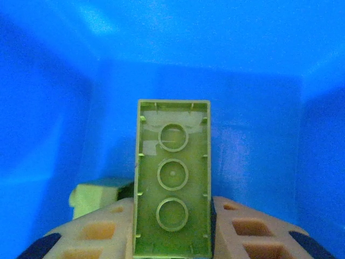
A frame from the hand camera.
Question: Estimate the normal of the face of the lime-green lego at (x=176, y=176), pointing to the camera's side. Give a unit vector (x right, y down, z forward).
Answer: x=-0.02, y=-0.21, z=-0.98

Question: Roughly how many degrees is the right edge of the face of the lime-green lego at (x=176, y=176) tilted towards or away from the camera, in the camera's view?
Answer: 0 deg.

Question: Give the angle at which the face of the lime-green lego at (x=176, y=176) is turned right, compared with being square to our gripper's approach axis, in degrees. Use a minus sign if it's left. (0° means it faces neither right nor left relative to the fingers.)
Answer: -1

